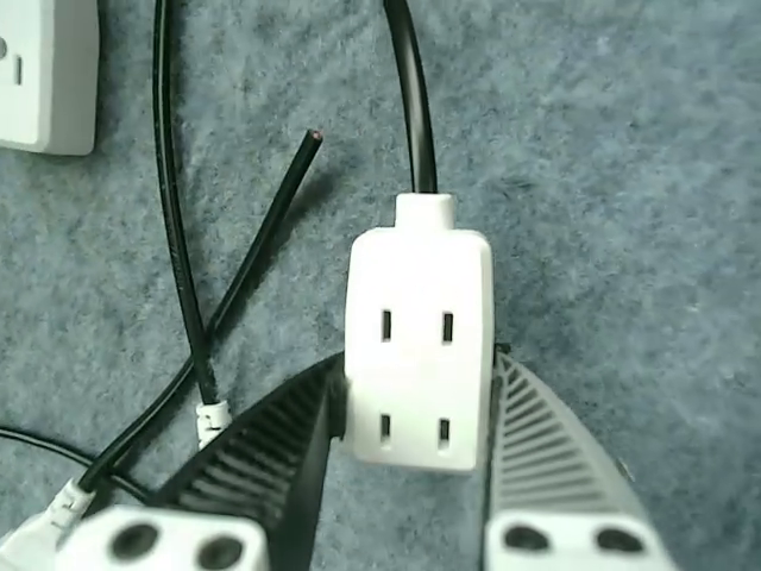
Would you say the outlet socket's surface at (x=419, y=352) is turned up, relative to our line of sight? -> no
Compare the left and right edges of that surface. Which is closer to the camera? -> right
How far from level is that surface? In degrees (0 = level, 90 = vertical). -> 3°
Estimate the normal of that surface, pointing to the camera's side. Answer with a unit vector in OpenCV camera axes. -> x=-0.23, y=0.10, z=-0.97
